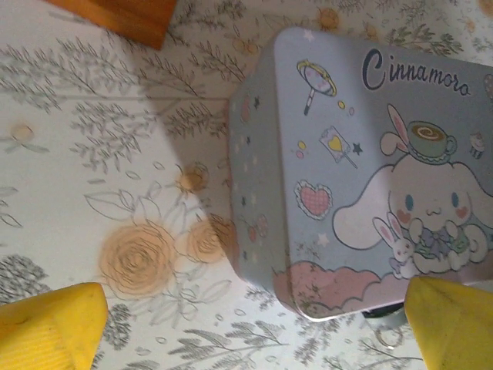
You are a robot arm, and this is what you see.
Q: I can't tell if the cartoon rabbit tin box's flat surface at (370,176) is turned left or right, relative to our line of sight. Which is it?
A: right
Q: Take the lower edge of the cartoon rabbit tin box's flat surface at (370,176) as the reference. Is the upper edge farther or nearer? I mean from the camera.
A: farther
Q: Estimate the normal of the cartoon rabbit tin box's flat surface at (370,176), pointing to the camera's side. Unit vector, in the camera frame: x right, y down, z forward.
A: (0.37, -0.12, -0.92)
